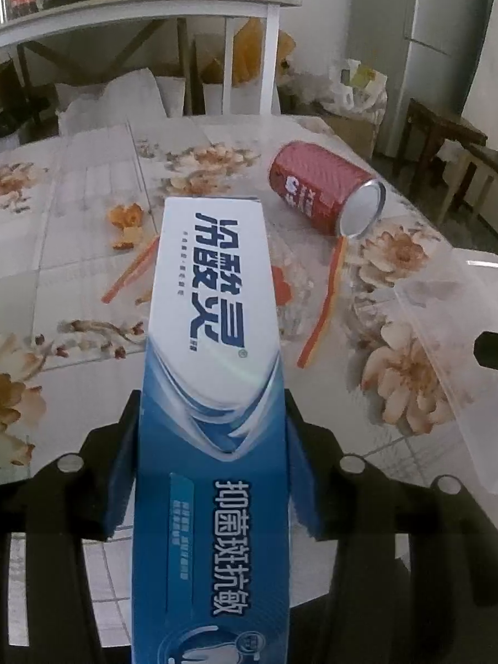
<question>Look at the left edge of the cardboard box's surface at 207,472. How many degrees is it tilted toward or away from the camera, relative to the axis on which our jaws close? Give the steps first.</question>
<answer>Normal (right, down, forward): [0.15, -0.59, -0.80]
Line between the fingertips: [0.99, 0.00, 0.14]
Result: 2 deg toward</answer>
